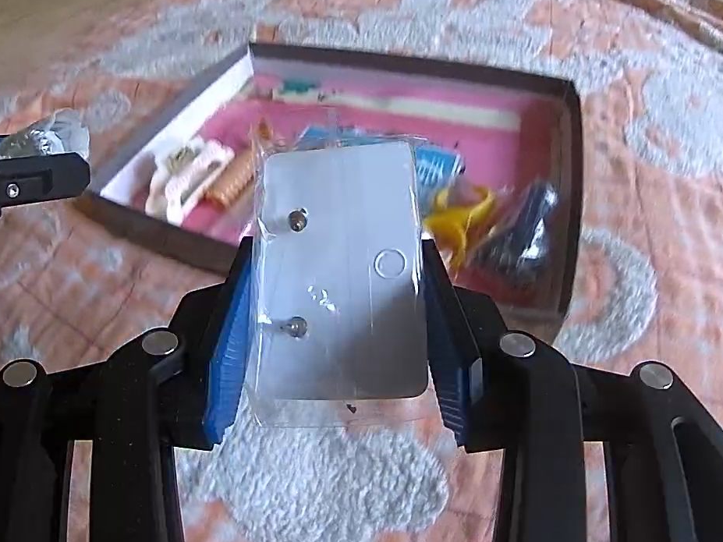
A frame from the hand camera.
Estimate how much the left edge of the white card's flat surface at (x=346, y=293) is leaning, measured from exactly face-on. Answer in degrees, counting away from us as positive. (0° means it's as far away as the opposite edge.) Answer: 6
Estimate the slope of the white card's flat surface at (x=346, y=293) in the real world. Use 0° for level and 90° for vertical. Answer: 30°.
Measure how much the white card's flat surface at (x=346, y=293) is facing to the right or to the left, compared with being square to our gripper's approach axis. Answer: Left by 9°.
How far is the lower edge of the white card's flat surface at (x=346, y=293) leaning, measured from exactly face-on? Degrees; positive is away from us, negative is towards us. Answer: -6
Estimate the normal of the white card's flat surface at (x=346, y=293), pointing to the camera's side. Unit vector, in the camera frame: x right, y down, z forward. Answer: (-0.08, -0.15, -0.99)
